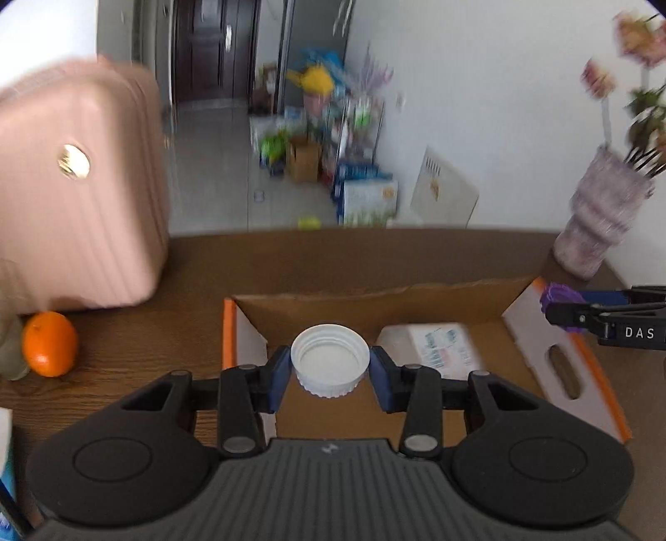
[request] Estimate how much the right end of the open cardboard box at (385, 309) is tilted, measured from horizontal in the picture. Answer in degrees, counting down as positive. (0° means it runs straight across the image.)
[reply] -4
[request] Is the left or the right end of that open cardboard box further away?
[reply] Right.
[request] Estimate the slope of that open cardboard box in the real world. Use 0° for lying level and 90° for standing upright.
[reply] 1°.
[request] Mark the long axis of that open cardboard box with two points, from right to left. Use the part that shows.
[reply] (533, 295) and (235, 317)
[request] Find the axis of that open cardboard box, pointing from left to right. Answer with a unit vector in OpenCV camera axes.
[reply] [0.97, -0.02, 0.26]
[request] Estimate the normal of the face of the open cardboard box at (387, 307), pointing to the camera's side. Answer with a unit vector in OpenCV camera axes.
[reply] [0.22, 0.62, -0.75]
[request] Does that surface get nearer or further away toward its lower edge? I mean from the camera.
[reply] Further away.
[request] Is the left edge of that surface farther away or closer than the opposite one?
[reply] Closer.
